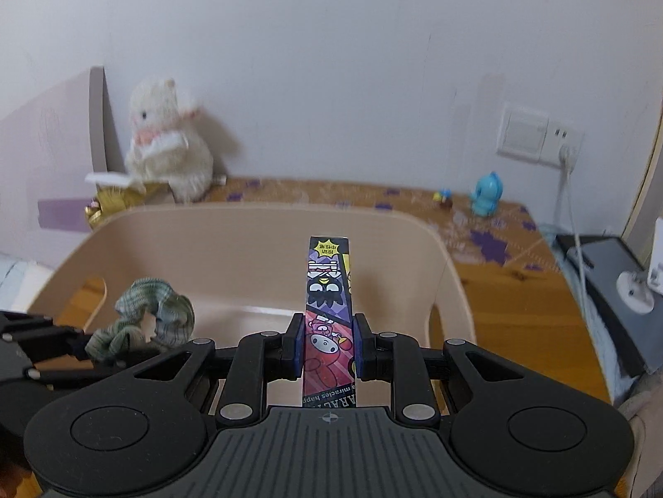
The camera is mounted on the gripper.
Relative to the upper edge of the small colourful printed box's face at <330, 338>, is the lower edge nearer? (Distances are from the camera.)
yep

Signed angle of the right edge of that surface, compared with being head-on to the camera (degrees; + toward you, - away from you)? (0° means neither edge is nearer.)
-1

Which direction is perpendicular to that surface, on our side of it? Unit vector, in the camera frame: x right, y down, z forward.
[0.01, -0.77, -0.64]

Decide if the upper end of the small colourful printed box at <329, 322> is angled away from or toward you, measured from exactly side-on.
away from me

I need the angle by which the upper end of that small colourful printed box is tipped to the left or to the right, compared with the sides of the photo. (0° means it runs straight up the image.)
to the left by 1°

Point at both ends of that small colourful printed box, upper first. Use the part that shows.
<328, 236> and <330, 407>

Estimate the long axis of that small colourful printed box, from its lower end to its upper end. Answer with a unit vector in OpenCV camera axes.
[-0.02, -0.64, 0.76]

